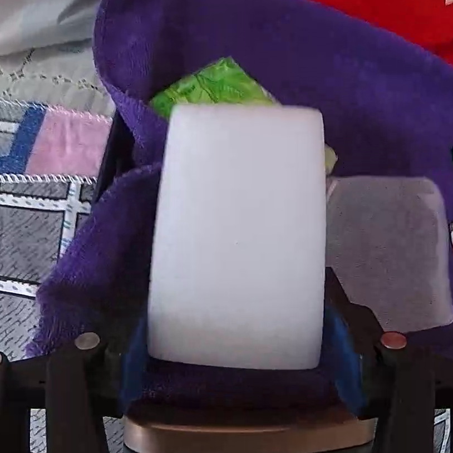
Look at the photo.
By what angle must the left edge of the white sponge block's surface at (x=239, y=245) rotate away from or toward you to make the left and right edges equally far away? 0 deg
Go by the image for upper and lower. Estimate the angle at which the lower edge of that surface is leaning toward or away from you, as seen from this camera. toward me by 6 deg
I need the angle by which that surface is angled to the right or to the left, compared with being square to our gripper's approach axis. to the left by 1 deg
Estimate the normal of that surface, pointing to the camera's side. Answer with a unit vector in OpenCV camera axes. x=-0.03, y=-0.16, z=-0.99
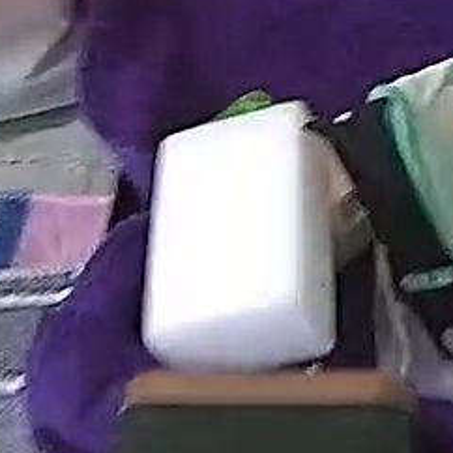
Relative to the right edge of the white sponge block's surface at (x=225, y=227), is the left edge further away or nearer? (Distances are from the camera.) further away
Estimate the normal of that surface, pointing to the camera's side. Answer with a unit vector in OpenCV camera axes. x=-0.37, y=-0.57, z=-0.73
